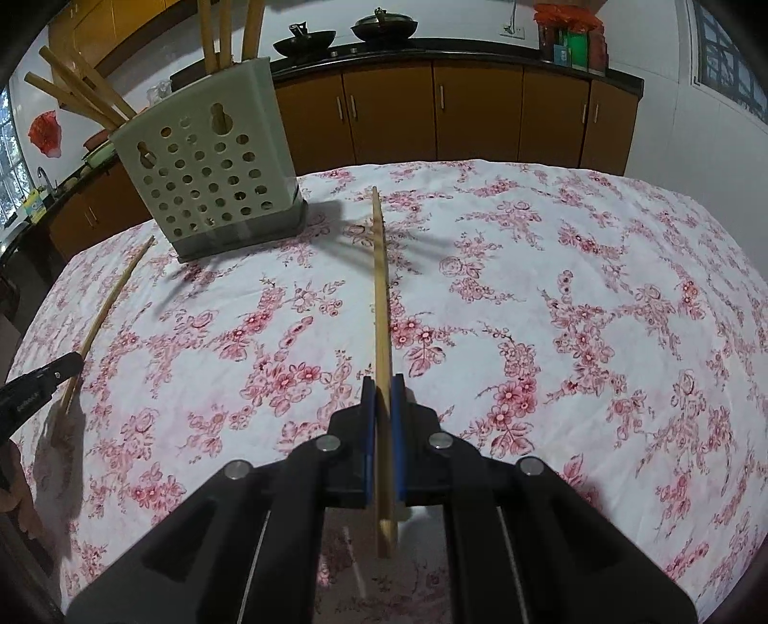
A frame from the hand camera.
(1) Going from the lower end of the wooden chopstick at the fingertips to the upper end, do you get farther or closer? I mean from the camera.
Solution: farther
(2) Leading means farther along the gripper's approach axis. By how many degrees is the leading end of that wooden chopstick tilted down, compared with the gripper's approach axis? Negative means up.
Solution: -36
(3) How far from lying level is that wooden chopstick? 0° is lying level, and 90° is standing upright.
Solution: 1°
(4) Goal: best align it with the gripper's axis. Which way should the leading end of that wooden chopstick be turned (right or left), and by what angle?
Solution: turn it right by 2°
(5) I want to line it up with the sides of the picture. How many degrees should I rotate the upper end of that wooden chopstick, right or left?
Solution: turn it right by 1°
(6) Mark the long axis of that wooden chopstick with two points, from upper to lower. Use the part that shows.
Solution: (378, 186) and (387, 558)
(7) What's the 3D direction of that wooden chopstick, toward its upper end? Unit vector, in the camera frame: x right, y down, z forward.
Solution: [-0.02, -0.77, 0.63]
